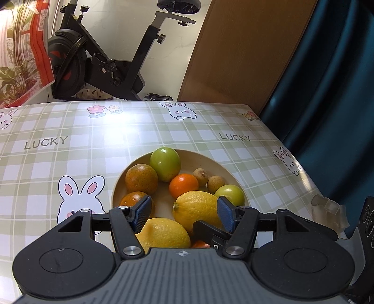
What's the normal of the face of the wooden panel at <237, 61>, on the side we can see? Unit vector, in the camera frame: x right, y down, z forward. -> (-0.12, 0.67, -0.73)
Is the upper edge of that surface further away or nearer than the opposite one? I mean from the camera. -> Nearer.
